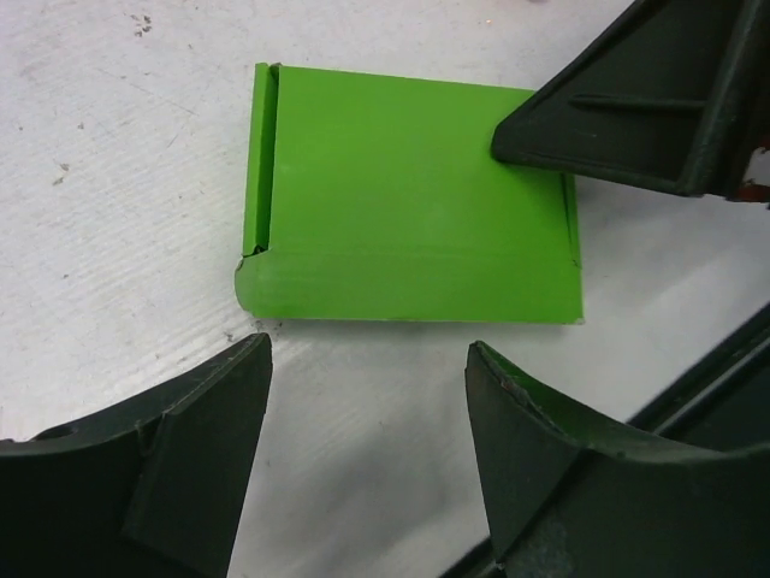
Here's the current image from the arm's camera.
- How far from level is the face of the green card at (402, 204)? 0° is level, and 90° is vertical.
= 2 degrees.
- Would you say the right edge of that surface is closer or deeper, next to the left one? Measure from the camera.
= Deeper.
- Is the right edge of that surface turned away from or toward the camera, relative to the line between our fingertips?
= Away.
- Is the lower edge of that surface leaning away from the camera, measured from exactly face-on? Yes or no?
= No.
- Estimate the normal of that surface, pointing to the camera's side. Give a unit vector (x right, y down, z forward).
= x=0.18, y=-0.23, z=-0.96
